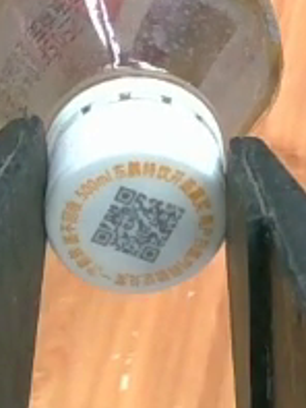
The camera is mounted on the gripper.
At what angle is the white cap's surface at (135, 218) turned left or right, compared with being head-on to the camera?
0°
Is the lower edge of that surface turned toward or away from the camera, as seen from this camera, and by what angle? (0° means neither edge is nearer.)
Away by 34°
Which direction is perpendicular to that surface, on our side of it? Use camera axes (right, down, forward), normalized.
[0.01, 0.54, -0.84]
